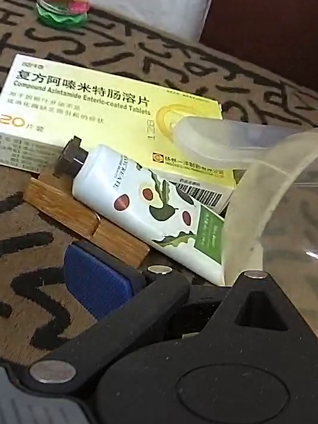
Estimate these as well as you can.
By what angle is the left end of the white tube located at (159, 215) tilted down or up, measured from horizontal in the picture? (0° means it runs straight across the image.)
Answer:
Up by 35°.
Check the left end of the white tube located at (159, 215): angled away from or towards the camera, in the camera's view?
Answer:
Towards.
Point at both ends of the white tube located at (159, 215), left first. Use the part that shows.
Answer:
(81, 162) and (234, 270)
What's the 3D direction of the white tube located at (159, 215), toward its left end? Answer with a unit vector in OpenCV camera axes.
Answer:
x=-0.79, y=-0.54, z=-0.30
